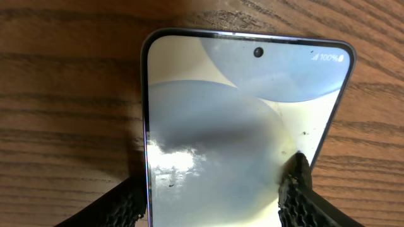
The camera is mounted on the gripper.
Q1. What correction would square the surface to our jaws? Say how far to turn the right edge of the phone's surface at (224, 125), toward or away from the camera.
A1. Turn it 8 degrees toward the camera

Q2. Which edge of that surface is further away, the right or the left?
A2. Right

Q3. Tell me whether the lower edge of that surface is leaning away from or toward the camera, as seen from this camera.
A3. Away

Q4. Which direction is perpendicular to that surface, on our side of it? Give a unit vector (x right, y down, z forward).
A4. [0.13, 0.40, -0.91]

